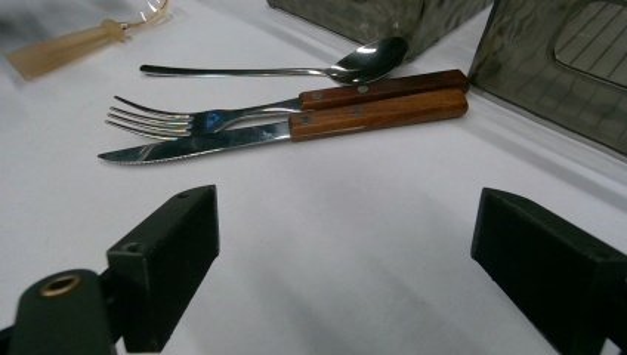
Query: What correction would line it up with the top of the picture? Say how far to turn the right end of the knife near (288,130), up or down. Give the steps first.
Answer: Ends: right (466,99); left (100,163)
Result: Turn it 10° down
